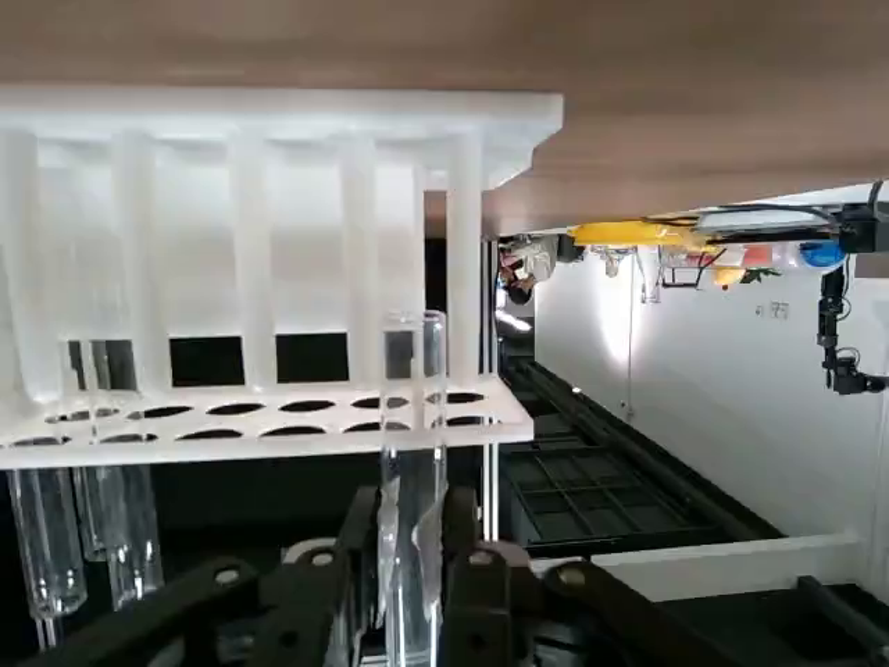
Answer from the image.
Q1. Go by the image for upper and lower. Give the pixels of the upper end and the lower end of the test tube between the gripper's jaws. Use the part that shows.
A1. (420,311) and (405,666)

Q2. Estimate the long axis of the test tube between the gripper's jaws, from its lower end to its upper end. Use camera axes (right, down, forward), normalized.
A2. [0.05, -1.00, -0.06]

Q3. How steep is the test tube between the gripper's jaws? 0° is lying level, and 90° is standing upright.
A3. 84 degrees

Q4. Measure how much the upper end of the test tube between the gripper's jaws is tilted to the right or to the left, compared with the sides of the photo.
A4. 2 degrees to the right

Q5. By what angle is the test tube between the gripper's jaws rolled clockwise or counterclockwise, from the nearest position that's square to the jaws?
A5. 3 degrees clockwise

